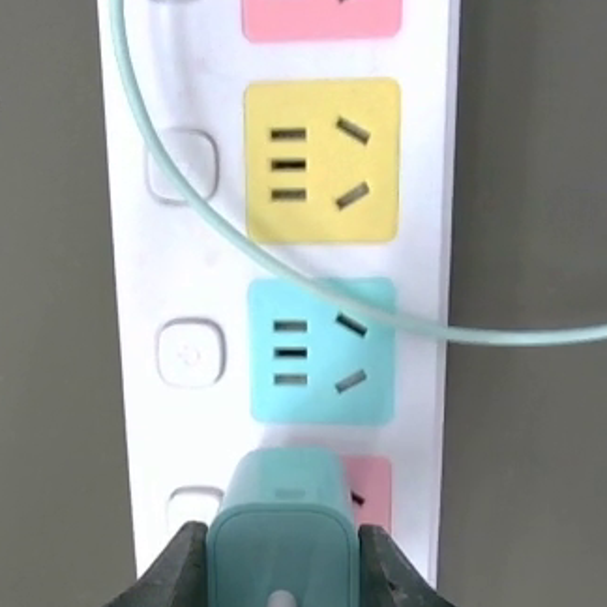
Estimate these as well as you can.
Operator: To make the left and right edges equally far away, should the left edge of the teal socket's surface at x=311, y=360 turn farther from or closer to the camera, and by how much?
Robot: Turn it closer to the camera by 8°
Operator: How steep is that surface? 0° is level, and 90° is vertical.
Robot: 5°
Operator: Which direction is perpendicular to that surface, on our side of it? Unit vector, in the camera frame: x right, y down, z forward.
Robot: x=-0.14, y=0.01, z=-0.99
